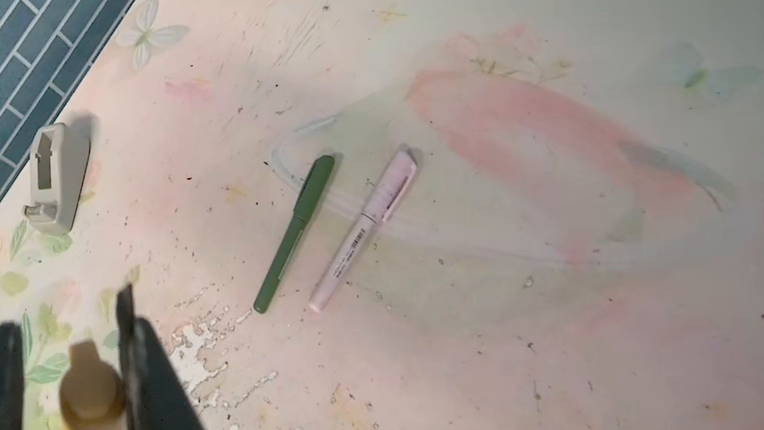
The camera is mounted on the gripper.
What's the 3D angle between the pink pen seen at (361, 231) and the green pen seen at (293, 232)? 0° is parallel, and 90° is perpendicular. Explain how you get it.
Ends: upper (412, 153); lower (311, 308)
Axis, lower to upper (right, down, forward): (0.54, -0.82, 0.18)
Other ends: upper (327, 154); lower (258, 312)
Other axis, lower to upper: (0.39, -0.89, 0.22)
Result: 9 deg.
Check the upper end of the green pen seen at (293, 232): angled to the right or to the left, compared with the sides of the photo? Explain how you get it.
Ends: upper (327, 154); lower (258, 312)
Result: Right.
